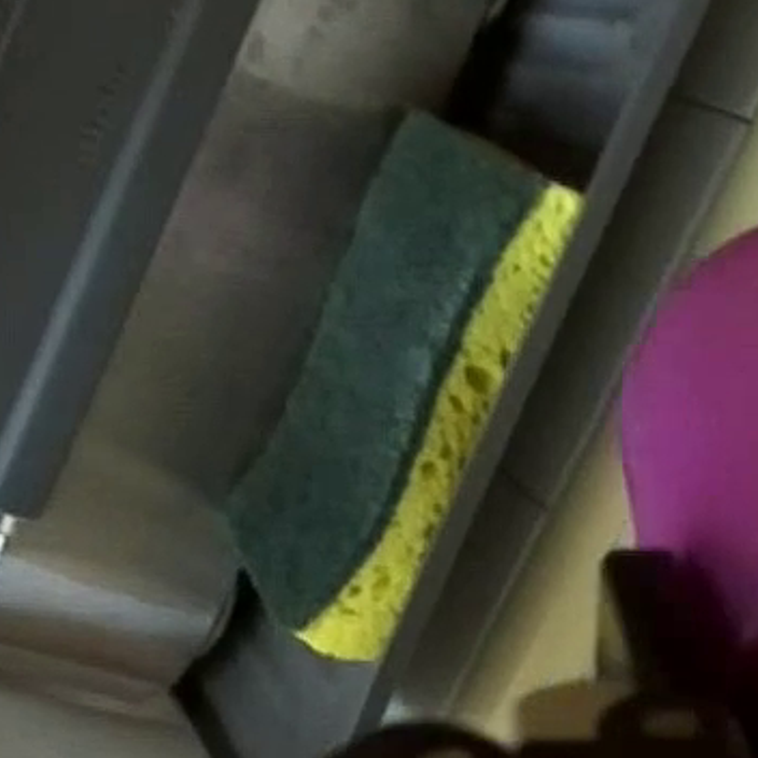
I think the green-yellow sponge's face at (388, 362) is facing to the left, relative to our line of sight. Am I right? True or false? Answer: True
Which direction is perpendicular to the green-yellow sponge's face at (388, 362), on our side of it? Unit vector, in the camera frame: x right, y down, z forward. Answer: [-0.81, -0.33, -0.48]
